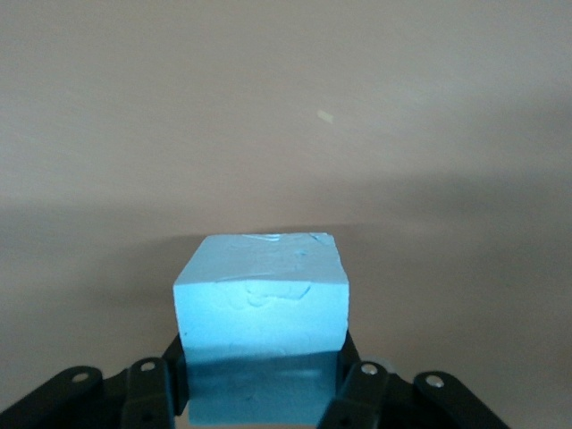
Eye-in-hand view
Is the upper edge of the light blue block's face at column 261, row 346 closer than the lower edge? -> yes
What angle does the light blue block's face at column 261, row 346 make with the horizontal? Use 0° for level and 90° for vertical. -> 7°
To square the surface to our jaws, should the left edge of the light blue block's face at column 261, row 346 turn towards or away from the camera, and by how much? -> turn it away from the camera by 3°
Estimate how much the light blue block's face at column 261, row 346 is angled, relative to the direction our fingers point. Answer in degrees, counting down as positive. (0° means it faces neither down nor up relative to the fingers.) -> 6
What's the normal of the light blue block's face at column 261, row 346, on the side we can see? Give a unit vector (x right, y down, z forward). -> (0.05, 0.18, -0.98)
